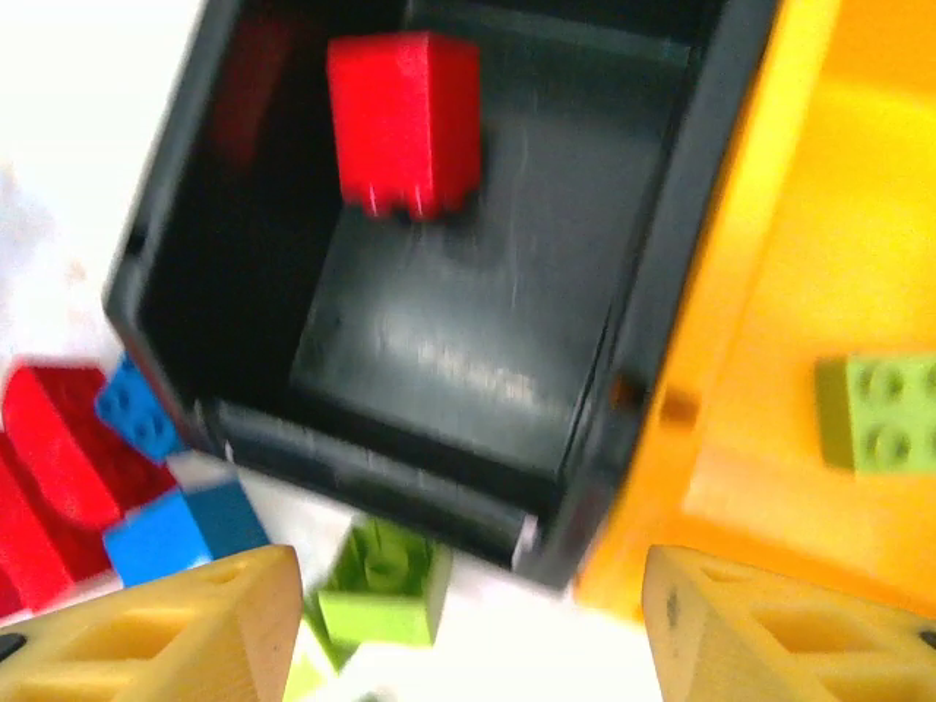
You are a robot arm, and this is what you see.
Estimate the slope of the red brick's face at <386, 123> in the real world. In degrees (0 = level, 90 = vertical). 26 degrees
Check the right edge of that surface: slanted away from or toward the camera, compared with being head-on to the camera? toward
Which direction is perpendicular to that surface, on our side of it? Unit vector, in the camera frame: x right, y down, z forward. x=-0.37, y=0.34, z=-0.87
